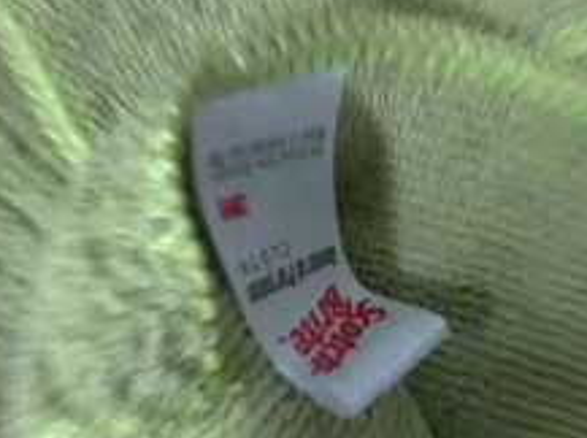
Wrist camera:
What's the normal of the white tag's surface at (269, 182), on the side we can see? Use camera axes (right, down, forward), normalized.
x=0.36, y=-0.14, z=-0.92

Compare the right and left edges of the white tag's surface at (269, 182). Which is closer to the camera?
left

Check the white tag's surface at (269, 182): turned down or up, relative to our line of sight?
up

